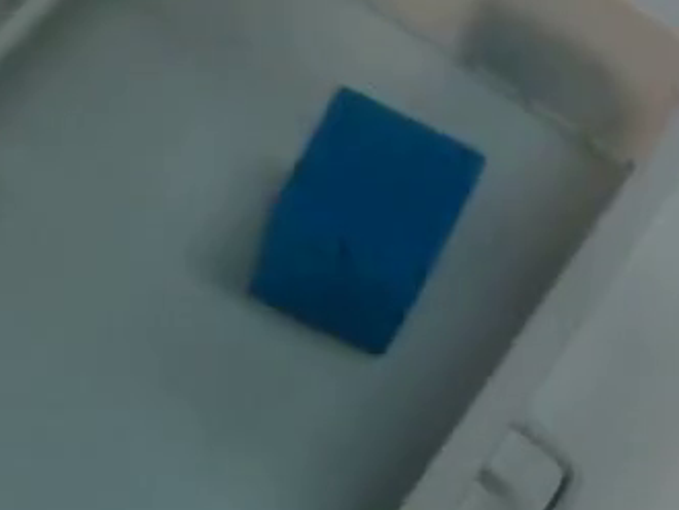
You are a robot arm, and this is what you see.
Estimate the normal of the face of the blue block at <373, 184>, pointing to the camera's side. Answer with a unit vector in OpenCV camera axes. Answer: x=0.08, y=-0.44, z=-0.90
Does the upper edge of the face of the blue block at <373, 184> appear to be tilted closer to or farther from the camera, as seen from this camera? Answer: farther
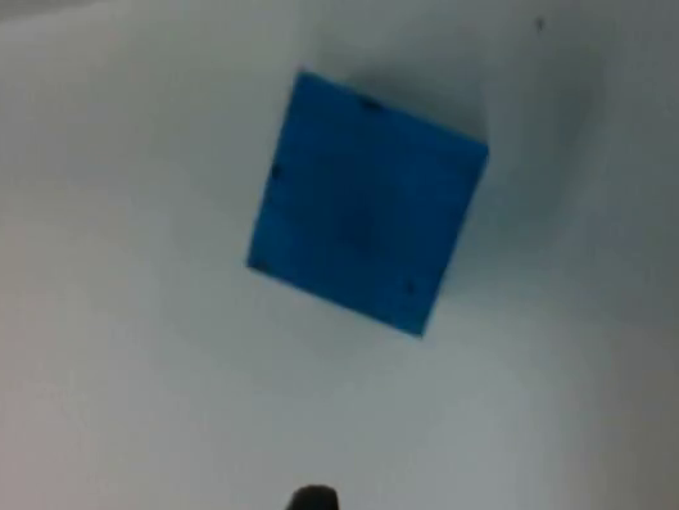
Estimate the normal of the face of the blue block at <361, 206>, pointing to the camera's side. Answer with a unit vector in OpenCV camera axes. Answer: x=-0.19, y=0.09, z=-0.98
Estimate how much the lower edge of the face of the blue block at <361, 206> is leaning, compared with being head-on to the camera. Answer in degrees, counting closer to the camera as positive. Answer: -2
